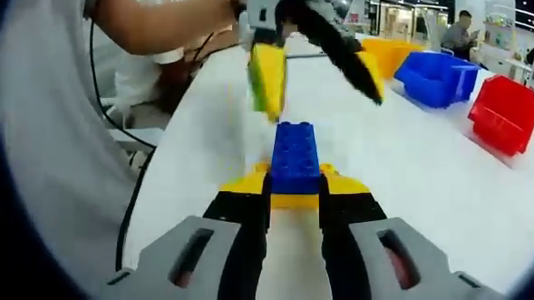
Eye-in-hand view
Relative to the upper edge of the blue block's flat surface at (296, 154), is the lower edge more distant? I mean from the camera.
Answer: No.
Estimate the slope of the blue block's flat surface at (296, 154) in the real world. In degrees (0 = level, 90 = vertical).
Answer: 2 deg.
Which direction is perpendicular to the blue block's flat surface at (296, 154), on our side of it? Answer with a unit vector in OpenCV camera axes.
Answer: (-0.08, -0.76, -0.65)
